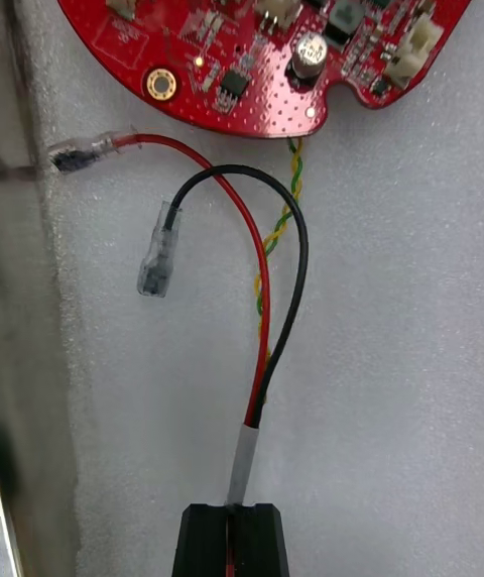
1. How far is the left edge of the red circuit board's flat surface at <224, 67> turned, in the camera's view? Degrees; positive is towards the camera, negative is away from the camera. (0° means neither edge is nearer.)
-3
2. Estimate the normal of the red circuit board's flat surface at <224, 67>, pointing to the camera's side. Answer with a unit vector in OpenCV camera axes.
(-0.01, 0.10, -1.00)
